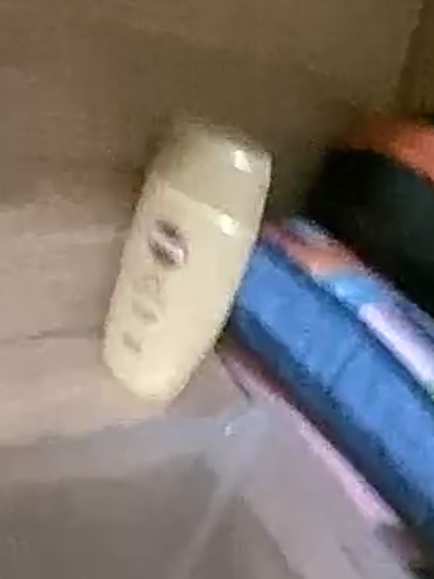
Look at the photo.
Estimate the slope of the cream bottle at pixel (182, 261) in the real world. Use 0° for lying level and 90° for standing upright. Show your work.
Ends: upper (222, 123); lower (136, 398)
Axis, lower to upper (right, down, forward): [0.34, -0.85, -0.40]
Up: [0.37, -0.84, -0.39]
Result: 88°

